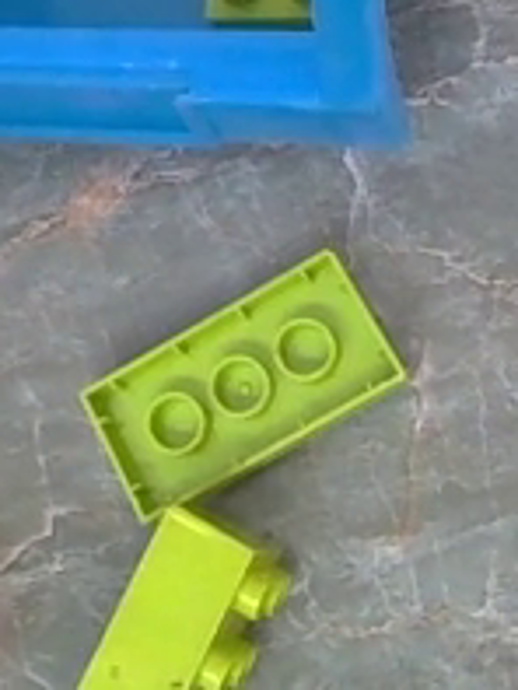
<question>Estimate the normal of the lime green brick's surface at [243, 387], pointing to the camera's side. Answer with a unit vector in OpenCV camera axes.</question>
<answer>[-0.23, -0.12, -0.96]</answer>
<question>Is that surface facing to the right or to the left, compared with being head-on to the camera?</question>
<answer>left</answer>
